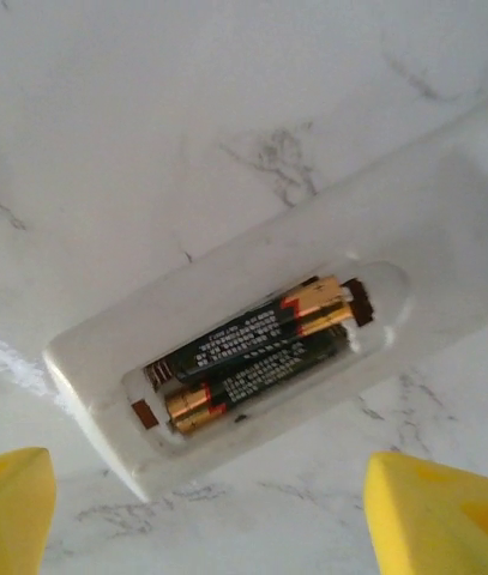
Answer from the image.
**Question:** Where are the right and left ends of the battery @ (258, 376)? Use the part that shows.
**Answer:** (346, 333) and (170, 418)

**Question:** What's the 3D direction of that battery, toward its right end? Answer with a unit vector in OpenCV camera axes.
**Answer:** x=0.90, y=-0.44, z=0.04

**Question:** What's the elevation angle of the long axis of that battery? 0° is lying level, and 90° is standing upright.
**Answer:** 1°

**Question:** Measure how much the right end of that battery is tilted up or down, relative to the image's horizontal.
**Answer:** up by 26°

